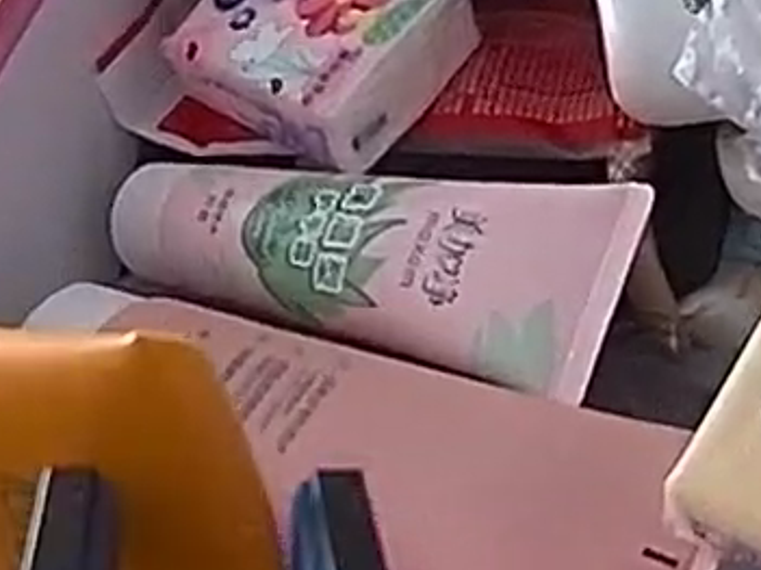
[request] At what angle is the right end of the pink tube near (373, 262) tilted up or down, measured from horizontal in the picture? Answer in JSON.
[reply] {"direction": "down", "degrees": 10}
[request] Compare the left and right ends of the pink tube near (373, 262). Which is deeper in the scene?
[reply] The left end.
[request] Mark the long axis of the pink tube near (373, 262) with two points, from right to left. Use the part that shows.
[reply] (634, 308) and (111, 213)
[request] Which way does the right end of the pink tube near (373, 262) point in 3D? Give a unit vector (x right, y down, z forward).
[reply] [0.82, 0.16, -0.55]
